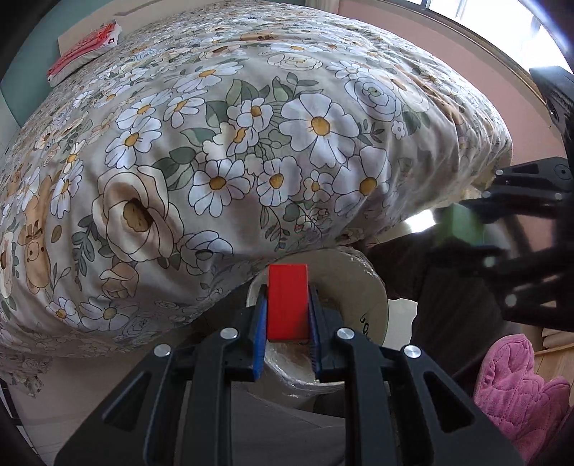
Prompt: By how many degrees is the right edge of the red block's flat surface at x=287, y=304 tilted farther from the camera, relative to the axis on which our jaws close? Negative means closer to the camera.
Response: -1

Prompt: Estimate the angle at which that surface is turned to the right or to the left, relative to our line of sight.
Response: to the left by 1°

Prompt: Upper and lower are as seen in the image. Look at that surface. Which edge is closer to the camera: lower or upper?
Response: the lower edge

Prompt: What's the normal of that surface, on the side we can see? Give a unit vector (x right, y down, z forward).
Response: [-0.01, -0.54, -0.84]

